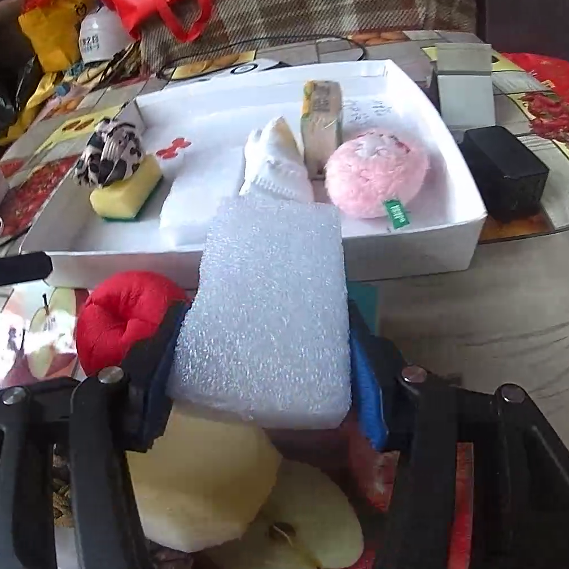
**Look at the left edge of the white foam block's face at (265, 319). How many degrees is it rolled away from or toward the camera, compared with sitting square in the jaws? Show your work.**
Normal (right, down, forward): x=0.05, y=-0.59, z=-0.81
Line between the fingertips: x=1.00, y=0.00, z=0.07
Result: 0°

